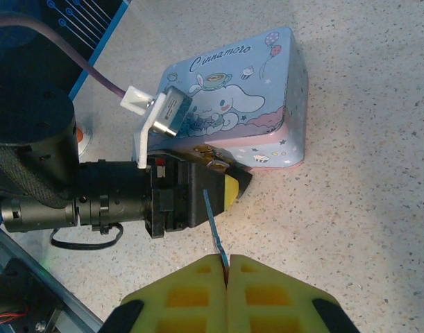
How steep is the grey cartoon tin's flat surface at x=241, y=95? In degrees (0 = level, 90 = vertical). 1°
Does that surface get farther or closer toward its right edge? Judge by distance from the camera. closer
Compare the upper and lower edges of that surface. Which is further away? upper
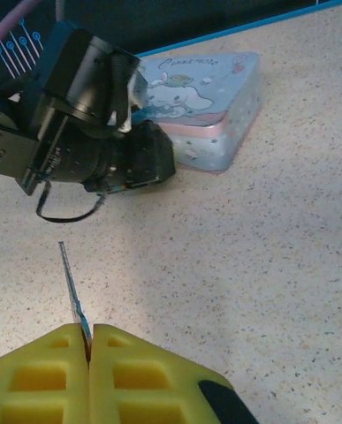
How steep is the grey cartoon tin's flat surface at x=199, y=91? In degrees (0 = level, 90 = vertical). 2°
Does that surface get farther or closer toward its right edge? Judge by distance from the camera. closer
